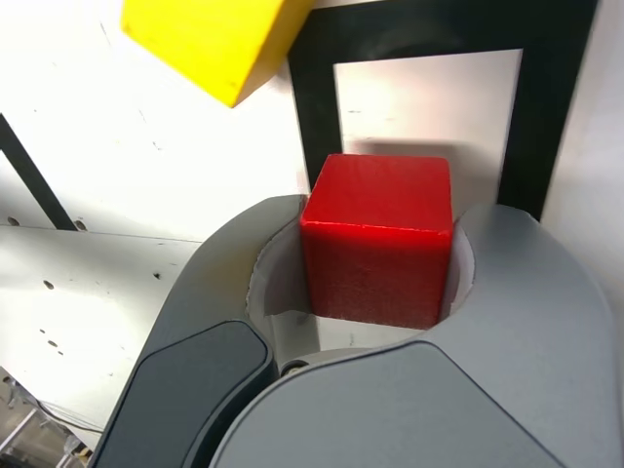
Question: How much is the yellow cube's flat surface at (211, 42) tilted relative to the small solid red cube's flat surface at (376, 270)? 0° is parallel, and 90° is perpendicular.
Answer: 2°

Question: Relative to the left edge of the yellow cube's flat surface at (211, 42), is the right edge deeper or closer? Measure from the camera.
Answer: Closer

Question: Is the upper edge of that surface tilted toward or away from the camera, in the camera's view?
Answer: Toward the camera

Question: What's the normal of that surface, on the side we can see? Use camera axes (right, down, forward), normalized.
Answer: (-0.27, 0.59, -0.76)

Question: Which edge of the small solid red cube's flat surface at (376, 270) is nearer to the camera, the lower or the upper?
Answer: The upper edge

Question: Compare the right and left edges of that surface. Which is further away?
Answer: The left edge

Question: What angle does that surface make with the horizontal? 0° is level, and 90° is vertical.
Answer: 4°

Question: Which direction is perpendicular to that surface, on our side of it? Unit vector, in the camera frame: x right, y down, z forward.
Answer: (-0.25, 0.56, -0.79)

